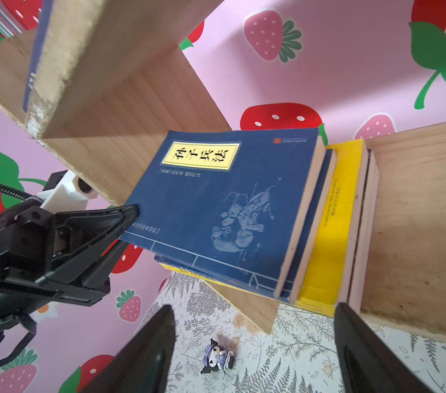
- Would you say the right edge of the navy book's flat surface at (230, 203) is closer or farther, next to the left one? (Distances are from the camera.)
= closer
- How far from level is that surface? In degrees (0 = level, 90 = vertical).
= 19 degrees
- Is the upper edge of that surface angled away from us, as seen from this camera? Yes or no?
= yes
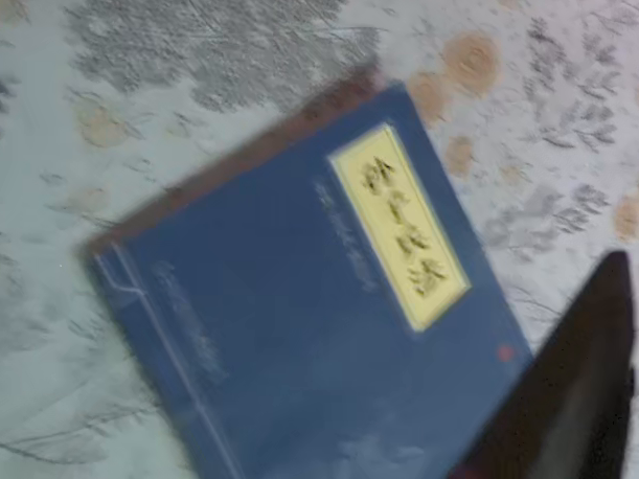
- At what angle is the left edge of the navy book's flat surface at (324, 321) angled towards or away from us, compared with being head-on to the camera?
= towards by 27 degrees
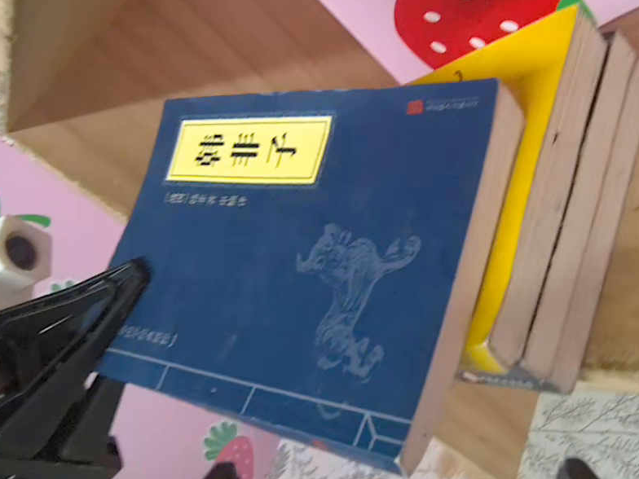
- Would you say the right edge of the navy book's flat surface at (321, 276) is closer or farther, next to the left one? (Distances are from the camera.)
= closer
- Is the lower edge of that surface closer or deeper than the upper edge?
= closer
